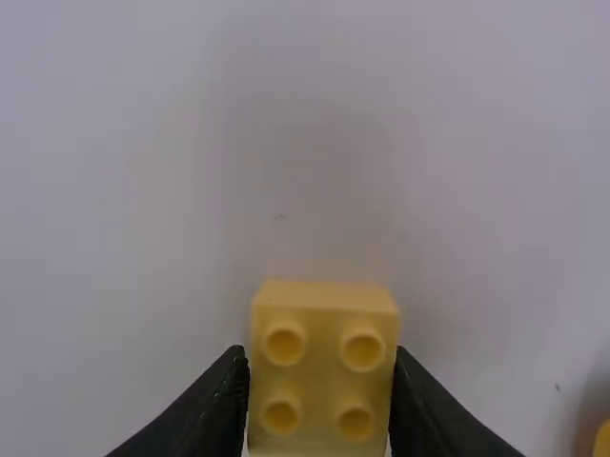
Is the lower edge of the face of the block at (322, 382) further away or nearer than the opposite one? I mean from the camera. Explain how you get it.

Normal (right, down, forward): [-0.08, 0.16, -0.98]
Result: further away

